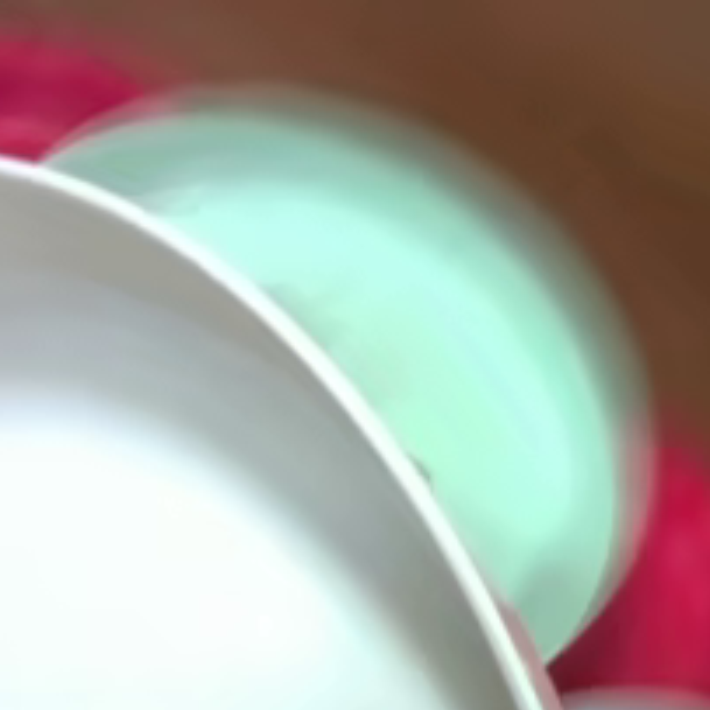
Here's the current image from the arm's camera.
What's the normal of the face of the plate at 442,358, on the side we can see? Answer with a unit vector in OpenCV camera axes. x=0.31, y=-0.53, z=-0.78
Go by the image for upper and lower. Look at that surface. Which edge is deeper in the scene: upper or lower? The upper edge
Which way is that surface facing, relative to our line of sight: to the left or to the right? To the right
